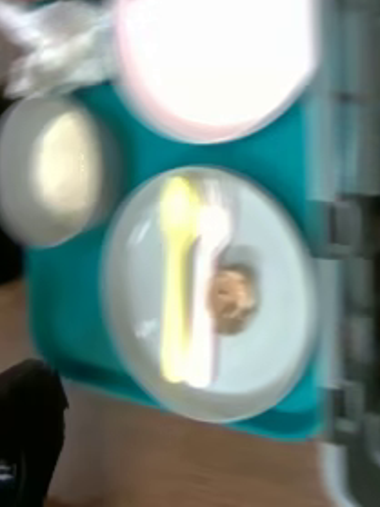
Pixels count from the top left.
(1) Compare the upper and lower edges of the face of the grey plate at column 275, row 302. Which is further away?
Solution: the lower edge
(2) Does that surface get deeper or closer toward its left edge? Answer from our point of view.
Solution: deeper
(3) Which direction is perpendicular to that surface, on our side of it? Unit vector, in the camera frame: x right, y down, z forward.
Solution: [-0.57, 0.16, -0.81]
